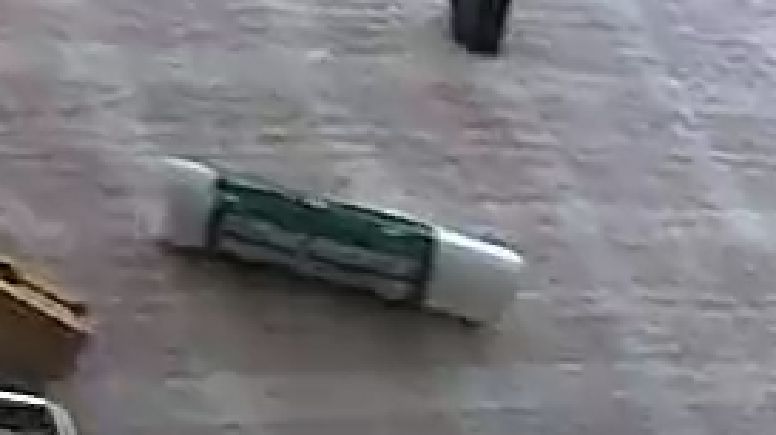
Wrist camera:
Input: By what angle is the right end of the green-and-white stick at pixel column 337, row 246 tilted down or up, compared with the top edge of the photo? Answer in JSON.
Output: {"direction": "down", "degrees": 15}
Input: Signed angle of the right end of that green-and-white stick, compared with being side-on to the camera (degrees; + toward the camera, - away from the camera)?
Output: -18
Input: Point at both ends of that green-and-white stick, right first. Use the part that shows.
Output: column 520, row 298 and column 152, row 197
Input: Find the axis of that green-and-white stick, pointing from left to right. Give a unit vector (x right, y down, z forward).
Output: x=0.91, y=0.24, z=0.33
